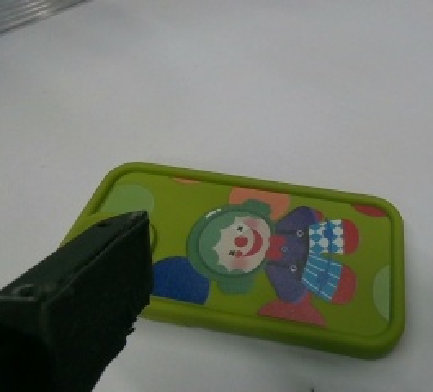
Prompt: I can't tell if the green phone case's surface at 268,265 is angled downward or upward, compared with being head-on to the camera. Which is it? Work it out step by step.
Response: Normal (right, down, forward): [-0.14, -0.61, -0.78]
Result: up

